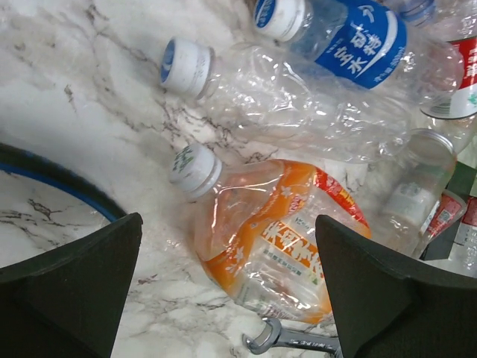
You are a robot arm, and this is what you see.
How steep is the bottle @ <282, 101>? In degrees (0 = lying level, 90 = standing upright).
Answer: 11°.
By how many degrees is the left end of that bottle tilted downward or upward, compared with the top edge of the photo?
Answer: Upward by 18°.
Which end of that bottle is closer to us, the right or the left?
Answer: The left end.
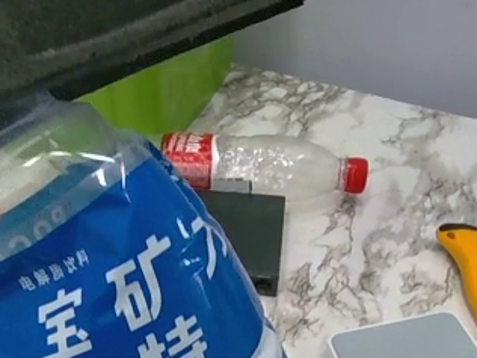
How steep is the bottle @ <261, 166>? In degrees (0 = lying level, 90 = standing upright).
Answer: 9°.
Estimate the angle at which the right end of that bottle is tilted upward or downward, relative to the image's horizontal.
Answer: Downward by 7°.
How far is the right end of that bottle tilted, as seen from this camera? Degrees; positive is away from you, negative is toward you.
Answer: 10
